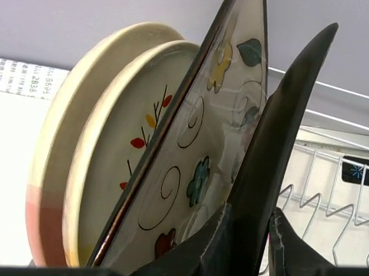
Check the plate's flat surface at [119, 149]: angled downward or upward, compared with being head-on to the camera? Down
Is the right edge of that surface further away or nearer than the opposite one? Further away
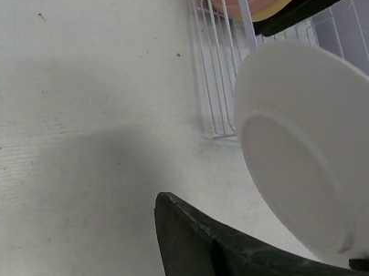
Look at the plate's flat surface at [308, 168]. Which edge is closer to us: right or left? Right
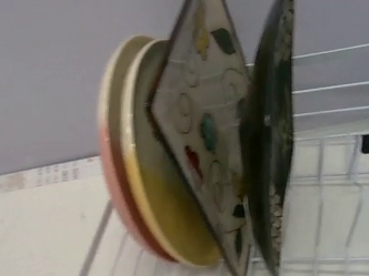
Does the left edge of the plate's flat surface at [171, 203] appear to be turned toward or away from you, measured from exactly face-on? Toward
